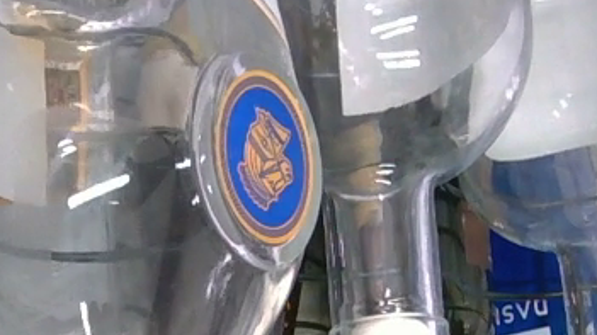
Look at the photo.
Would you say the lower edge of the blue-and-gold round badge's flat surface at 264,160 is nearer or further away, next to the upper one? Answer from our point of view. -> nearer
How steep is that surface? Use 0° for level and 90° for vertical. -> 11°
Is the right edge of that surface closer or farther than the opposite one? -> farther
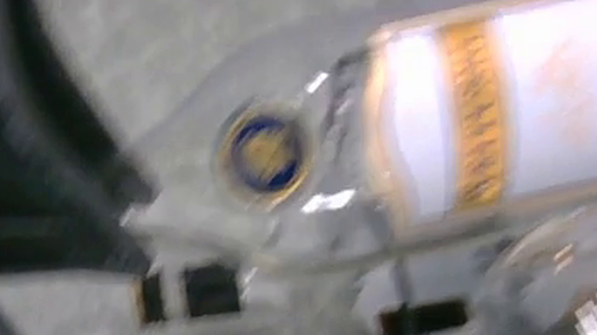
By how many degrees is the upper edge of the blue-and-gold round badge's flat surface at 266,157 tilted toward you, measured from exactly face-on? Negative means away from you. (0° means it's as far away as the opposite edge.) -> -4
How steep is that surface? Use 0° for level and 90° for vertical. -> 26°
